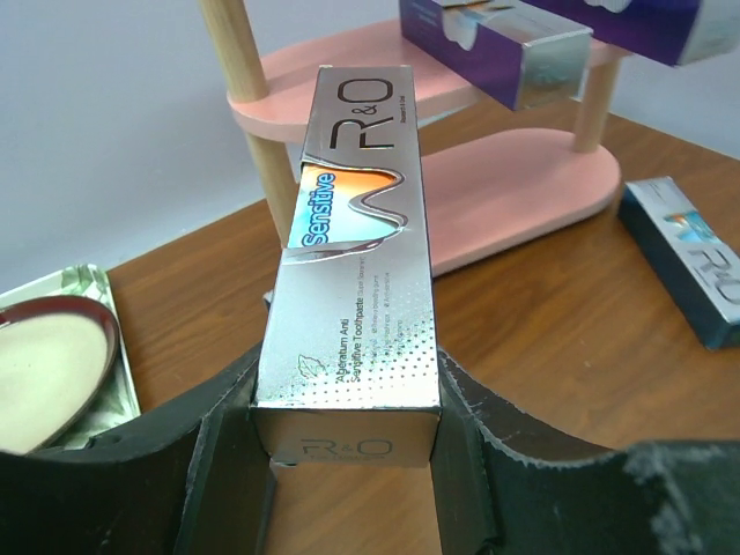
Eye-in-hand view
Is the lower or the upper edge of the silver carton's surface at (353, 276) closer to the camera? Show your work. Normal (right, down, forward): x=-0.04, y=-0.67, z=-0.74
Result: The lower edge.
